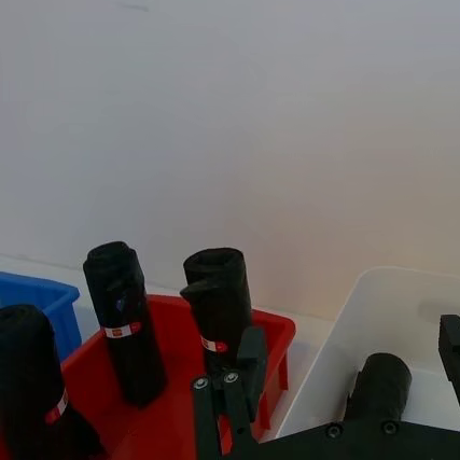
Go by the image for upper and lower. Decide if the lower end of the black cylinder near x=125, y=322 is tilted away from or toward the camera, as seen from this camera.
away
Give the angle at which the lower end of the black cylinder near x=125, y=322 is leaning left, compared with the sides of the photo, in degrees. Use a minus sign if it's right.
-15
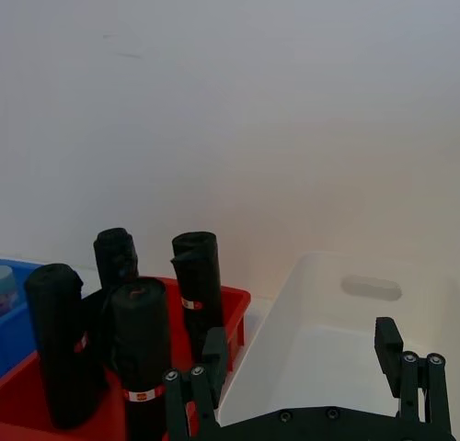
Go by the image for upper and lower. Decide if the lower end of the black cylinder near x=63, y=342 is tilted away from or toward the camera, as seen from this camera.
away
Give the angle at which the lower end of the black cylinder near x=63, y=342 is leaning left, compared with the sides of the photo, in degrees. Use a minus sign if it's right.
-10
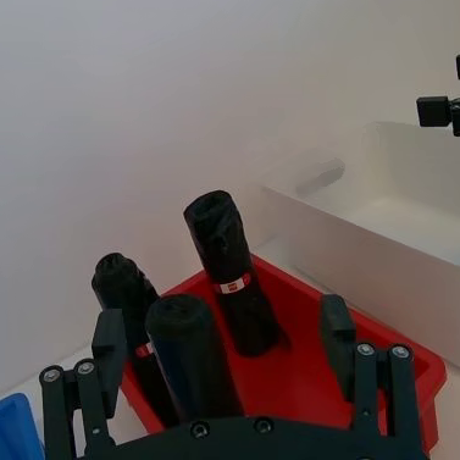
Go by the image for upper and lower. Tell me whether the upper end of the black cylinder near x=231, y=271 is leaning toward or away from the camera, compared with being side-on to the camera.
toward
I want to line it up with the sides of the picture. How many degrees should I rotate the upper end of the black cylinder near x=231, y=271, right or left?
turn it 20 deg right
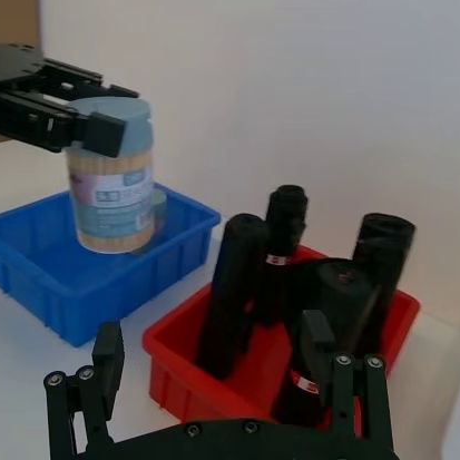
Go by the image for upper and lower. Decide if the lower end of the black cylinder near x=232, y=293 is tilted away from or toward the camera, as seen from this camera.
away
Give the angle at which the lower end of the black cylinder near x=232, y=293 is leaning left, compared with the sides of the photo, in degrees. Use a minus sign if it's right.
13
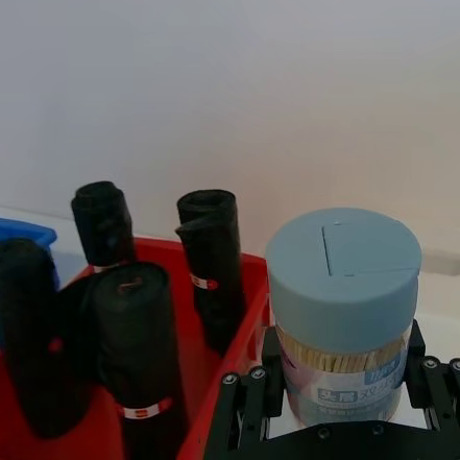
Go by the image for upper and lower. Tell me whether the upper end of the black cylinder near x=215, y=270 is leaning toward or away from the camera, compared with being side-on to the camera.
toward
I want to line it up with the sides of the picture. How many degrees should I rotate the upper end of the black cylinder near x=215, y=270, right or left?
turn it 8 deg right
